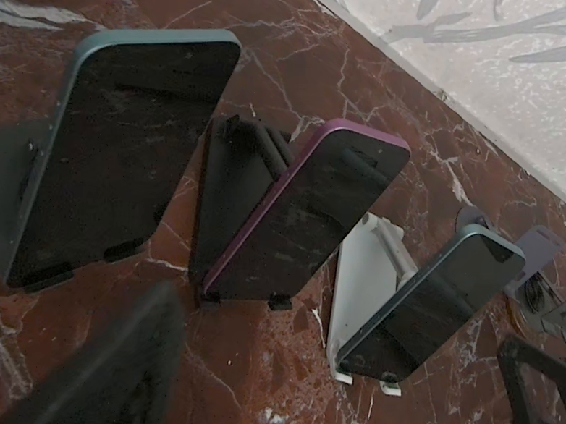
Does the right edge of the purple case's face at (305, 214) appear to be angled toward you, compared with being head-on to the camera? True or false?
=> False
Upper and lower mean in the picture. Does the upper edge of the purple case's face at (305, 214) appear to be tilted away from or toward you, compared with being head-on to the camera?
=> Toward me
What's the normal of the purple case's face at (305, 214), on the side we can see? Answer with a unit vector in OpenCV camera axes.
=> x=0.23, y=0.78, z=-0.59
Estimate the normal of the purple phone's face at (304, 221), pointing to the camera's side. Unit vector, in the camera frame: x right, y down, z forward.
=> x=0.23, y=0.78, z=-0.59
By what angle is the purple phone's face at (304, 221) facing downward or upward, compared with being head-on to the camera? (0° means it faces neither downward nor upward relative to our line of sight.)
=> 54 degrees downward
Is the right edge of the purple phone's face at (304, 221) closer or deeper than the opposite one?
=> Deeper
